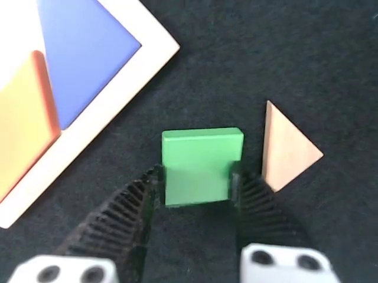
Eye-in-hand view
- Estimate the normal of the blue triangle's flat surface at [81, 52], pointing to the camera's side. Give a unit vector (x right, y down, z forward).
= [0.01, 0.39, -0.92]
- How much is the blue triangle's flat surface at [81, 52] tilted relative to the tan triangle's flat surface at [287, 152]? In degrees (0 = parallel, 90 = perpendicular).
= 4°
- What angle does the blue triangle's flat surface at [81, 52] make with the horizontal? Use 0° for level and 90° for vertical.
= 3°
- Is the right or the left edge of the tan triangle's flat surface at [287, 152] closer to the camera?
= left
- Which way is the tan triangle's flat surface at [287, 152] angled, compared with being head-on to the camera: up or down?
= down
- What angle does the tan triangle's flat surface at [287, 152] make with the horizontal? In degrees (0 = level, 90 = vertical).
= 1°
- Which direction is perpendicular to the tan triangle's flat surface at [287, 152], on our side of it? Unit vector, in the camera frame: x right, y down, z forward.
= [0.08, 0.41, -0.91]
